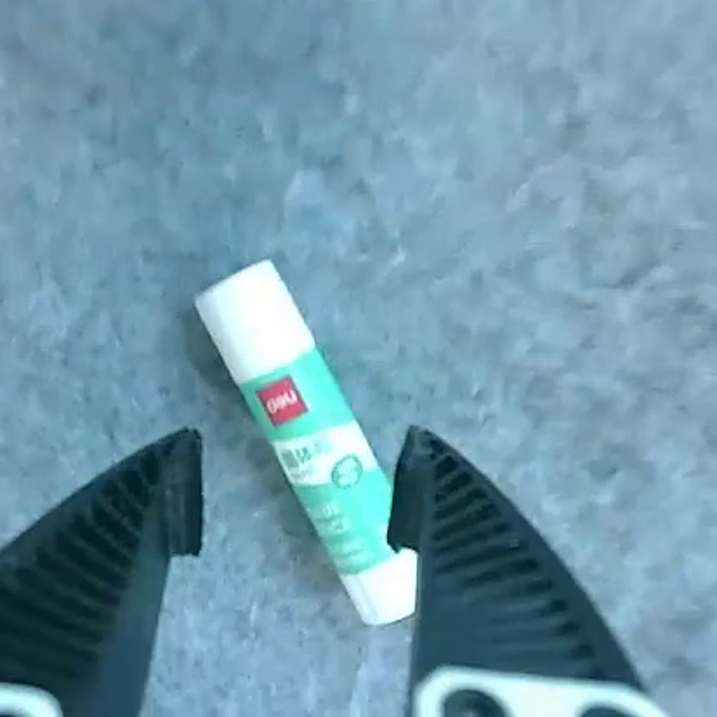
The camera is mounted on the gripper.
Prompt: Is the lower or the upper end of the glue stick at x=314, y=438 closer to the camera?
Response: the upper end

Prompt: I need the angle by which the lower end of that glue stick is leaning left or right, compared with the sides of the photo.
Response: right by 27 degrees

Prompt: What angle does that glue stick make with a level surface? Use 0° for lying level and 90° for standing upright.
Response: 2 degrees

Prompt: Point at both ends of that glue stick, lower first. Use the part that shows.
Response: x=404, y=617 and x=232, y=275

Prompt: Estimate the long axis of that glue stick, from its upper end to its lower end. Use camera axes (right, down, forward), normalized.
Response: [0.44, 0.89, 0.11]

